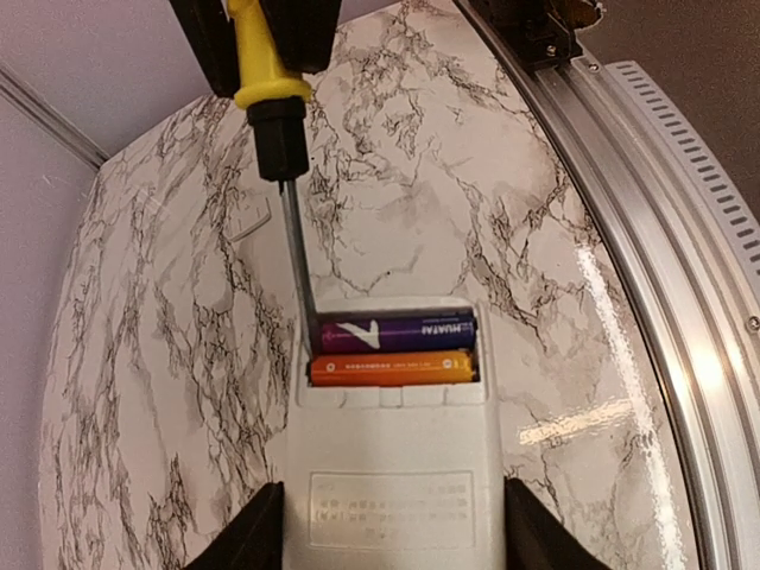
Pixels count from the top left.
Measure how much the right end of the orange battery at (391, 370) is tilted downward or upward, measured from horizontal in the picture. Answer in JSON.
{"direction": "up", "degrees": 1}

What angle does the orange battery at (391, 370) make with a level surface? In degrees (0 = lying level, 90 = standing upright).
12°

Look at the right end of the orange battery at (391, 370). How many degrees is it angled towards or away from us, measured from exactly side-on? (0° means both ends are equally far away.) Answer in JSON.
{"direction": "towards", "degrees": 7}

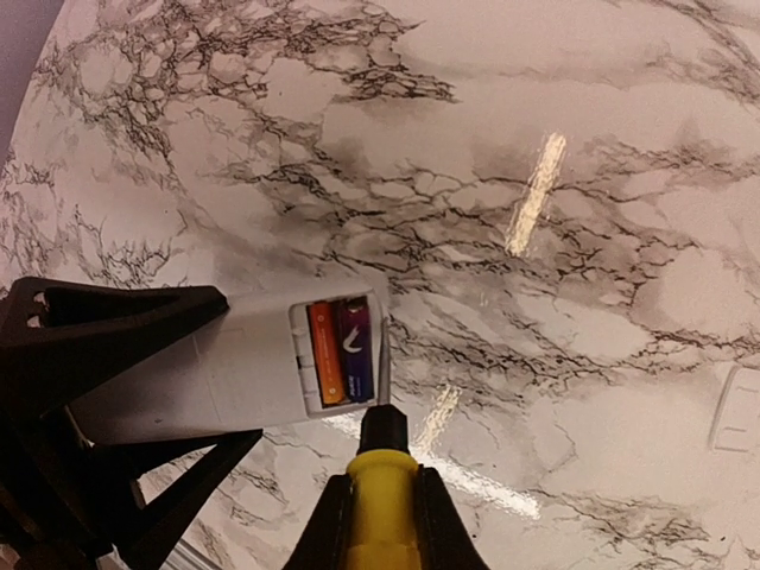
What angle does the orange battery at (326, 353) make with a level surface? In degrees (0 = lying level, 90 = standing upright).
20°

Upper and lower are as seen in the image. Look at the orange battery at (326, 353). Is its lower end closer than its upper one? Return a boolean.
False

